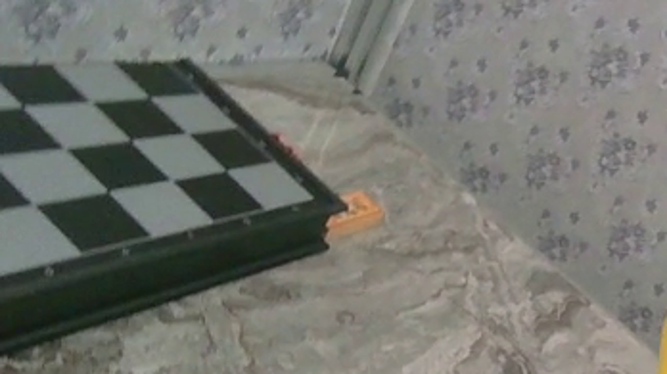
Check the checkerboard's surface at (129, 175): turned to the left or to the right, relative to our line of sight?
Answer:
right
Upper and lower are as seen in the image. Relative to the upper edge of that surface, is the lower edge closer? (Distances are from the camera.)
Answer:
yes
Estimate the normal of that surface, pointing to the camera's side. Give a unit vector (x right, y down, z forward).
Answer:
(0.34, -0.76, -0.55)
